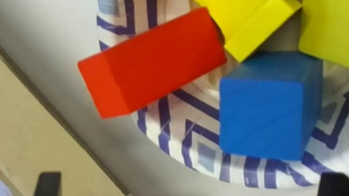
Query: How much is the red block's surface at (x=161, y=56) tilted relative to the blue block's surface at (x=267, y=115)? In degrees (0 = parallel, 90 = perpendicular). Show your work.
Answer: Normal (right, down, forward): x=0.51, y=-0.02, z=-0.86
Other normal: x=-0.32, y=0.25, z=-0.91
Result: 52°
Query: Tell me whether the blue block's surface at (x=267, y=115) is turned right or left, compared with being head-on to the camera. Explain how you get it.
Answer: Normal (right, down, forward): x=-0.32, y=0.25, z=-0.91
Result: left
